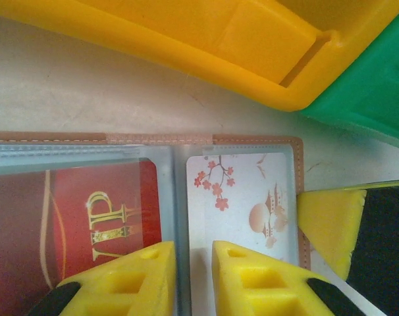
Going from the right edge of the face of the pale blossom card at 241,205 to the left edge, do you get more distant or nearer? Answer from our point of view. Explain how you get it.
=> Normal (right, down, forward): x=0.52, y=-0.09, z=-0.85
Result: nearer
